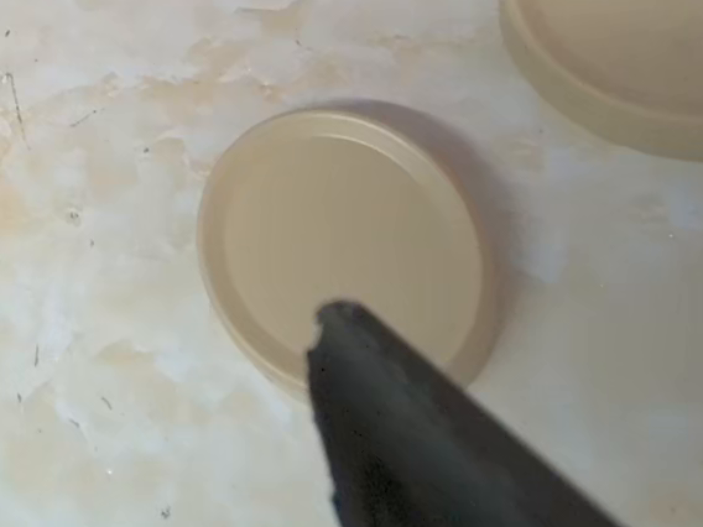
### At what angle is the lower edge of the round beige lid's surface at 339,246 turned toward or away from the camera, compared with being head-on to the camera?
12° toward the camera

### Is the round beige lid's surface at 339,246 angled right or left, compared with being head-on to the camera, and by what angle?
8° left

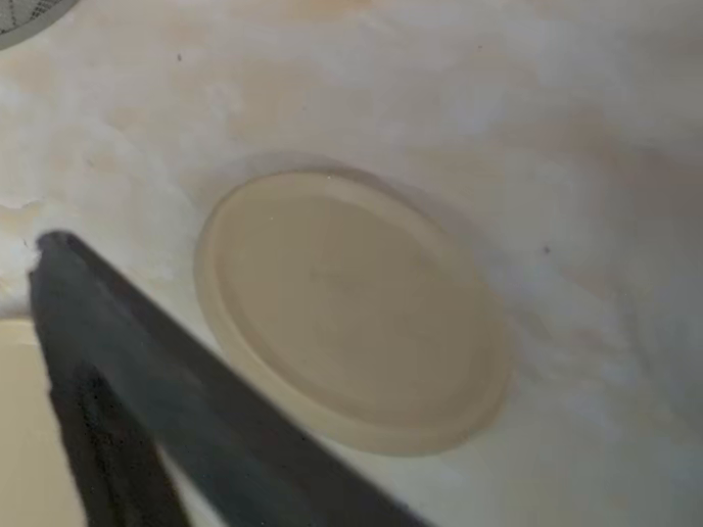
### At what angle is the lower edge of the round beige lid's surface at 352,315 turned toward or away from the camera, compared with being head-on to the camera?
11° toward the camera

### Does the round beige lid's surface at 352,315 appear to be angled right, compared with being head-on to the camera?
yes

